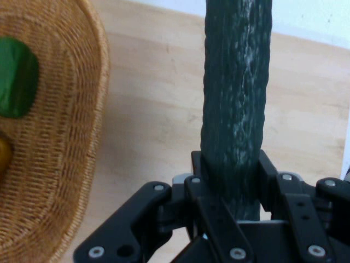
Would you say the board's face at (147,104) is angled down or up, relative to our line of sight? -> up
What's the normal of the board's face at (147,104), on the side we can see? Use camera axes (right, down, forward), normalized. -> x=0.06, y=-0.14, z=-0.99
